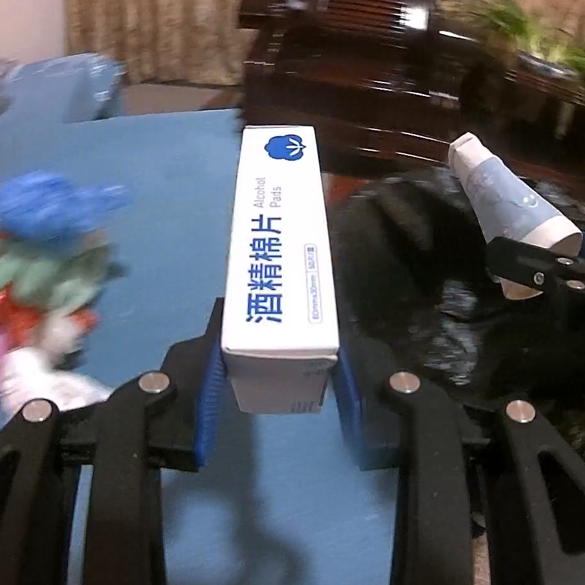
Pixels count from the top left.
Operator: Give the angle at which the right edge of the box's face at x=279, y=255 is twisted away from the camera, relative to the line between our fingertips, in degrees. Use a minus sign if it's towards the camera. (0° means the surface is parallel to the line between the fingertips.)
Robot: -2
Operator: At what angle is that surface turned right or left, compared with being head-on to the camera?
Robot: 1° left
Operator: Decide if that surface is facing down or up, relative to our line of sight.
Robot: up
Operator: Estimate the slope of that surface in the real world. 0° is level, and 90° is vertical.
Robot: 8°
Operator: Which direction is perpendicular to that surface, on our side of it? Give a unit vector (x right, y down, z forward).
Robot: x=0.01, y=-0.58, z=-0.81
